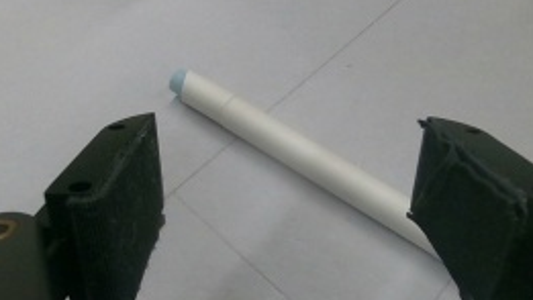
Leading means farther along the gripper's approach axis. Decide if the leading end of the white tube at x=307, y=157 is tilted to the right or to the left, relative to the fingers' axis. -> to the left
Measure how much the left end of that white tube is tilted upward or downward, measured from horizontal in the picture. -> 32° upward
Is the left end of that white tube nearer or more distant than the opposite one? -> more distant
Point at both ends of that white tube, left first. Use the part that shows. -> x=174, y=75 and x=444, y=242
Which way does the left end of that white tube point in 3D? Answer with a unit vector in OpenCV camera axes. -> [-0.80, -0.50, 0.33]
